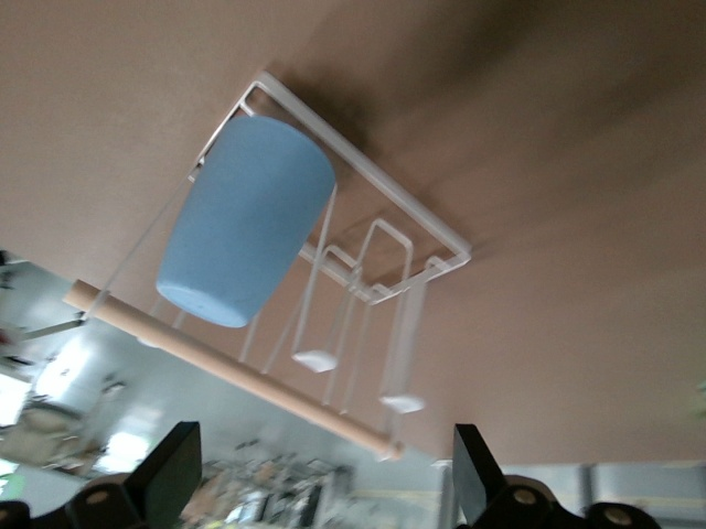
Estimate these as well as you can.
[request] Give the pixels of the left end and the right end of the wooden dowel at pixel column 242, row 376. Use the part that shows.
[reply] column 68, row 289 and column 402, row 454
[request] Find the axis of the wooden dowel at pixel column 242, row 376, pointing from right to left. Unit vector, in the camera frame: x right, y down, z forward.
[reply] [-0.75, -0.53, -0.40]
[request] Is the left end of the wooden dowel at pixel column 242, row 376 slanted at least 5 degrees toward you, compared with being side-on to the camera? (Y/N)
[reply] Y
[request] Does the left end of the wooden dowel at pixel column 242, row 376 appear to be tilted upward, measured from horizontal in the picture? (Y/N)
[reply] Y
